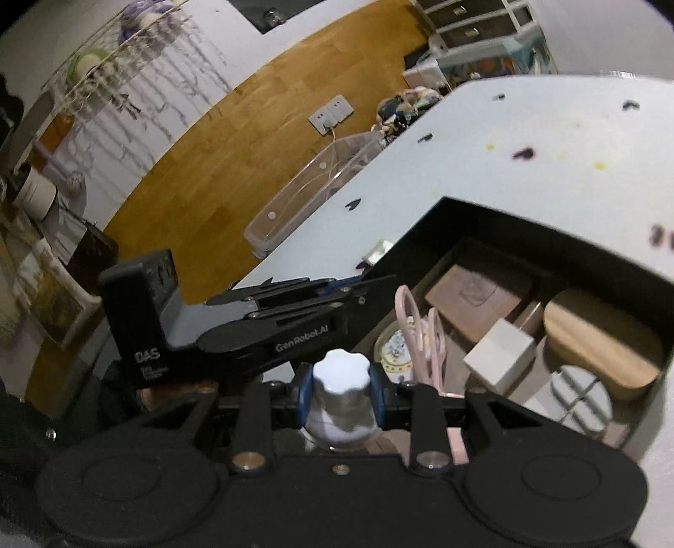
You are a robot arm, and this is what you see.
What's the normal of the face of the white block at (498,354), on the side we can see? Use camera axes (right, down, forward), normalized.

[-0.58, -0.63, -0.51]

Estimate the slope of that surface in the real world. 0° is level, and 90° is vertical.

1 degree

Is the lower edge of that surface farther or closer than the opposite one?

closer

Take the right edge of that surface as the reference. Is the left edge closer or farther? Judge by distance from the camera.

farther

